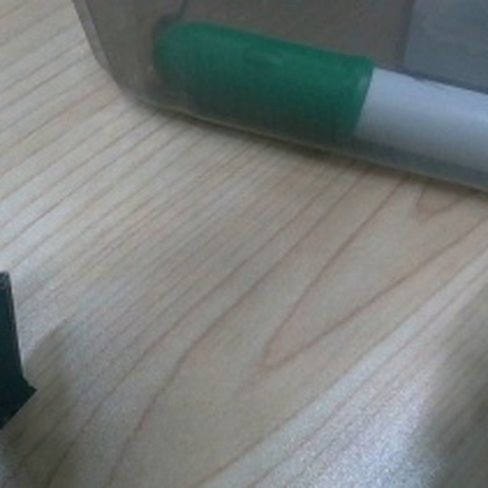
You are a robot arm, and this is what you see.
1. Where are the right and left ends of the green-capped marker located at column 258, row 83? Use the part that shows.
column 360, row 113 and column 154, row 53
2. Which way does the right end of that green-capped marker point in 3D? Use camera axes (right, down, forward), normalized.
x=0.95, y=0.31, z=-0.08
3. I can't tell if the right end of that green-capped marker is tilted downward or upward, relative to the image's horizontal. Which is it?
Down
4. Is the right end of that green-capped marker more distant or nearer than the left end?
Nearer
